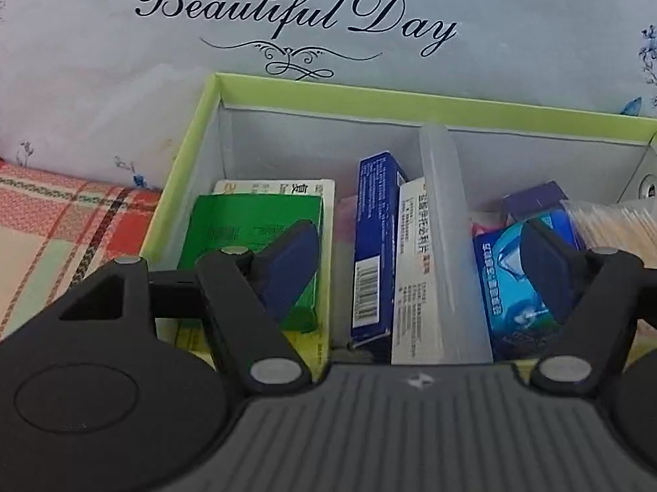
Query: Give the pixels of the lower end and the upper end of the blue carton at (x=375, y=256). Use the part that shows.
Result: (x=371, y=360) and (x=381, y=151)
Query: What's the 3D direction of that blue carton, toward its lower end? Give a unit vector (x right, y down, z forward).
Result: x=-0.11, y=0.78, z=-0.62
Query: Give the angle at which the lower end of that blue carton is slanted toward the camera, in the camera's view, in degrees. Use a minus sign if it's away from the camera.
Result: 40
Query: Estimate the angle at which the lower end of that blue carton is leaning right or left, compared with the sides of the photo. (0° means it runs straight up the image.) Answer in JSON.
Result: {"direction": "left", "degrees": 3}
